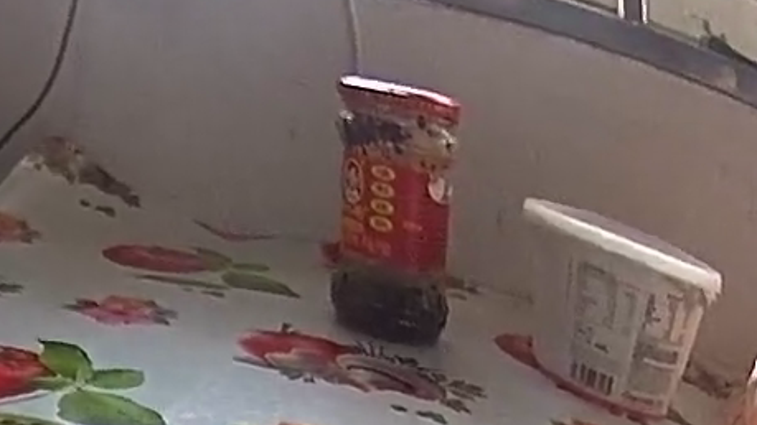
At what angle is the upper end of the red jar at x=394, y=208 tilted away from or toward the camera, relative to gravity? 0°
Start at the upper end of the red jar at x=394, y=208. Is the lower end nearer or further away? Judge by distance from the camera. Further away
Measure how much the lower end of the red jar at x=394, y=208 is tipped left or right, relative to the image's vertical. 2° left
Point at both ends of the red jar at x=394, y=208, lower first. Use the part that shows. x=385, y=341 and x=396, y=76
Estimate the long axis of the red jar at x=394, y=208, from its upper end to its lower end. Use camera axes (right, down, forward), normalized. [-0.12, 0.98, 0.15]
